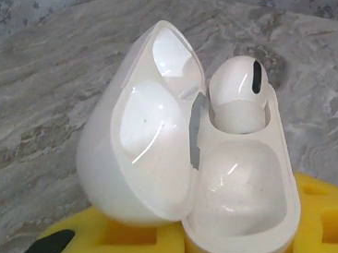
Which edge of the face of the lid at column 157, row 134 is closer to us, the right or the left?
the left edge

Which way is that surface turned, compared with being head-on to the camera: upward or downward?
upward

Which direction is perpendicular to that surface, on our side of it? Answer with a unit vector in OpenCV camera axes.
x=0.70, y=-0.52, z=-0.49

